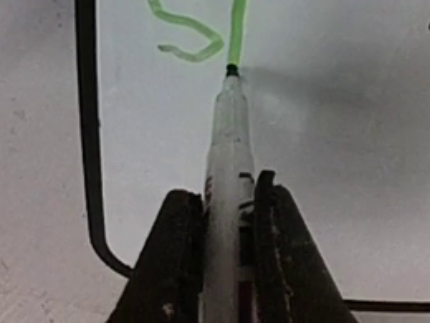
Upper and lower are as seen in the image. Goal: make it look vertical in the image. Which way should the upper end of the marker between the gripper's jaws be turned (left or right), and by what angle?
turn it 1 degree left
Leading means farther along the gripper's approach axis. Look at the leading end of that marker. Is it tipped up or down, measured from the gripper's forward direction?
down
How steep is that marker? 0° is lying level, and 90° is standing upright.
38 degrees
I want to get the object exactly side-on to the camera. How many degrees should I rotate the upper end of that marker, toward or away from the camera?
turn it 56 degrees toward the camera
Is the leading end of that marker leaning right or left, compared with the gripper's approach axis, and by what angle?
1 degree right
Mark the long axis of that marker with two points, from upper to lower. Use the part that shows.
(x=231, y=65) and (x=225, y=322)
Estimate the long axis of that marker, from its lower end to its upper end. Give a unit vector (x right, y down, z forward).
x=0.03, y=-0.56, z=0.83
